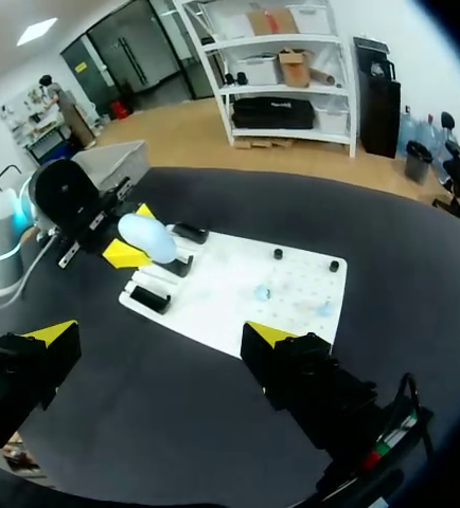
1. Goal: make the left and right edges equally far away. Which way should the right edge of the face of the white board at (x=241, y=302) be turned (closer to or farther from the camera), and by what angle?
Turn it farther from the camera by 7°.
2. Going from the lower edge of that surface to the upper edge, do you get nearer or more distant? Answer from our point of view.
More distant.
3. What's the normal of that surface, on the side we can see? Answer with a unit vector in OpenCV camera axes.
(-0.16, -0.57, -0.81)
